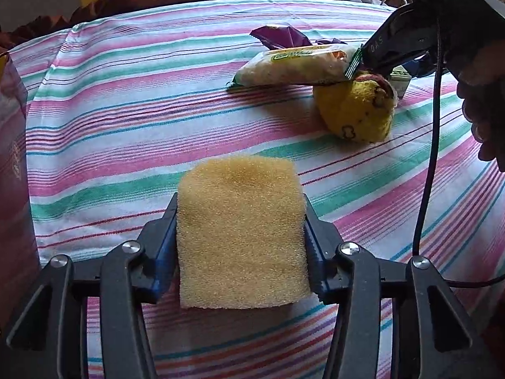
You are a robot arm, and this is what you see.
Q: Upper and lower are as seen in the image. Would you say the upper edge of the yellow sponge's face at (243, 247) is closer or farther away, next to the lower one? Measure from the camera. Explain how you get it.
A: Normal (right, down, forward): (0.10, -0.39, -0.92)
Result: Farther away.
